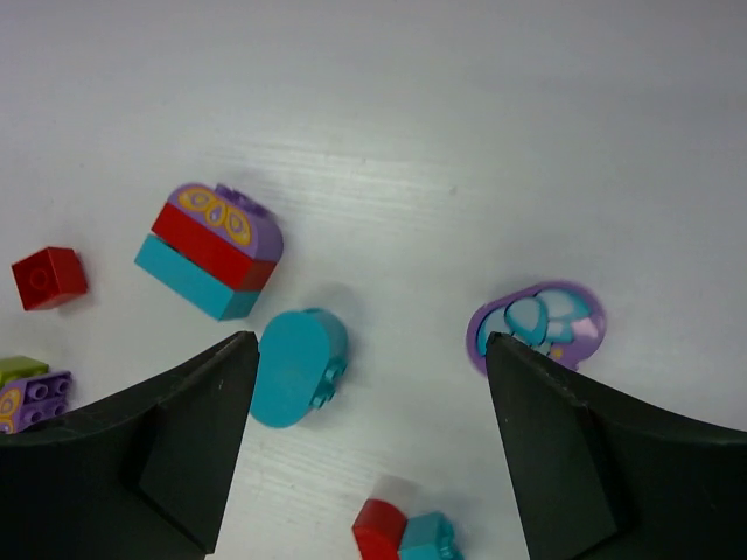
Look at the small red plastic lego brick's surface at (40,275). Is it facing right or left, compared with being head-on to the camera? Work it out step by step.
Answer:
Normal (right, down, forward): x=-0.19, y=0.02, z=-0.98
Result: Left.
